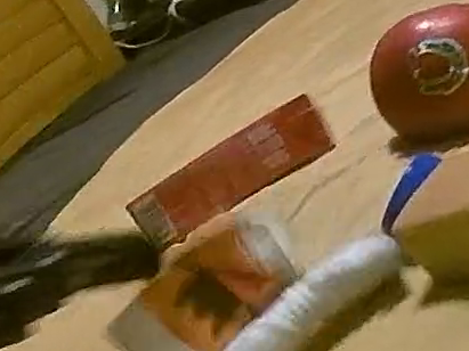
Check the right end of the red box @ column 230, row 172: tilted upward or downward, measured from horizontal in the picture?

upward

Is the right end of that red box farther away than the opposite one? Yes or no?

no

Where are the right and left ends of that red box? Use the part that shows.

column 322, row 117 and column 140, row 232

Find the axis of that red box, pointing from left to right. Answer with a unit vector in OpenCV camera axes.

(0.83, -0.50, -0.25)

